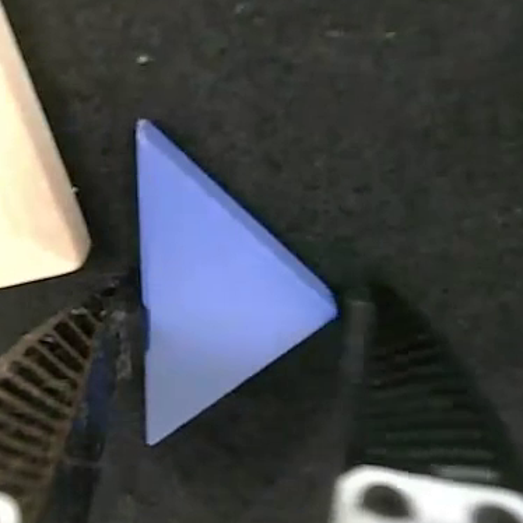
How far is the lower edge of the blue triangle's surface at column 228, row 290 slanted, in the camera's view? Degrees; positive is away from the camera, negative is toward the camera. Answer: 27
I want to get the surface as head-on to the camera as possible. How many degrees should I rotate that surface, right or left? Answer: turn it 8° left
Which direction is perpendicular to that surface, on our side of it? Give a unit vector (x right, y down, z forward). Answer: x=0.17, y=0.41, z=-0.90
